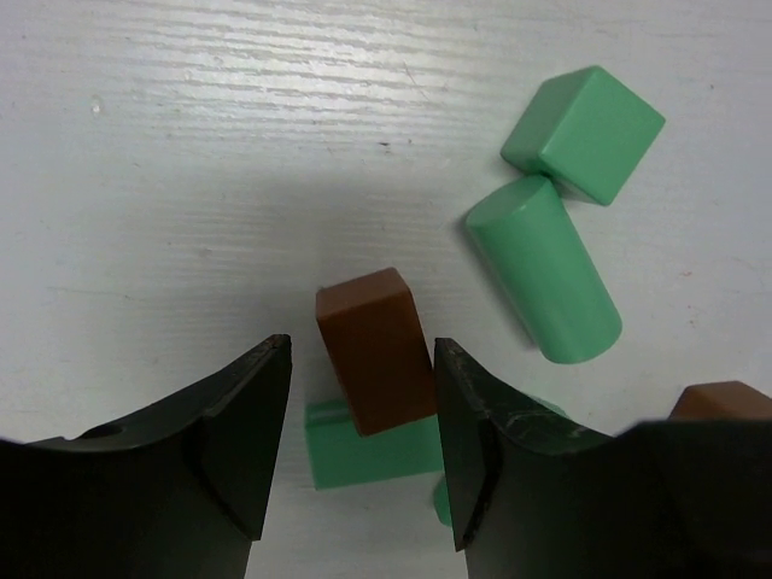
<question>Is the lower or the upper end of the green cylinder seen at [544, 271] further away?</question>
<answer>lower</answer>
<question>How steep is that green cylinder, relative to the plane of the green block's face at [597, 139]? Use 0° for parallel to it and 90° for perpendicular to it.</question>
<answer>1°</answer>
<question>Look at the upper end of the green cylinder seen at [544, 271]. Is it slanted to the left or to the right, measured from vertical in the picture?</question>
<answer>left</answer>
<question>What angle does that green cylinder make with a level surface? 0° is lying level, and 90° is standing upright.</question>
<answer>0°</answer>
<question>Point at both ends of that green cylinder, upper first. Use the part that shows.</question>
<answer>[499, 188] and [591, 357]</answer>
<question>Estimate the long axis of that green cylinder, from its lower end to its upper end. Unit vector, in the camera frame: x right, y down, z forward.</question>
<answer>x=-0.54, y=-0.78, z=-0.31</answer>
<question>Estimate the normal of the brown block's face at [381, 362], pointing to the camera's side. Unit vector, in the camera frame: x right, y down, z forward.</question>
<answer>x=0.15, y=0.32, z=-0.93</answer>
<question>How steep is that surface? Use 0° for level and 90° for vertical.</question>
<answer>3°</answer>
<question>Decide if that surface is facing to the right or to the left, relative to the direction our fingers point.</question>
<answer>right</answer>
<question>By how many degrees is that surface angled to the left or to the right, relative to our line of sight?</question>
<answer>9° right</answer>
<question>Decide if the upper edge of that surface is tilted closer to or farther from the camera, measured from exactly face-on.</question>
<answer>closer</answer>
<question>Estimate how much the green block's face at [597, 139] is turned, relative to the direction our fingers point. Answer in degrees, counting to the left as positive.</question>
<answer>-7</answer>
